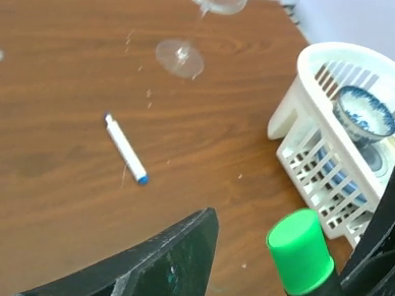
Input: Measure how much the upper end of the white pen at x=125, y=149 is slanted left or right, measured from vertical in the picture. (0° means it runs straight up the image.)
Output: left by 30 deg
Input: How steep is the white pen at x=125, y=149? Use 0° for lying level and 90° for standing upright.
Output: 1 deg
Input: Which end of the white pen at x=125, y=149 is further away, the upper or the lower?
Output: upper
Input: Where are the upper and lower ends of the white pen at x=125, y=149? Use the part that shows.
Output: x=105, y=114 and x=145, y=183
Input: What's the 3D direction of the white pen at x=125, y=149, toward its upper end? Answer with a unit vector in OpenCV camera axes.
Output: (-0.48, -0.79, 0.38)
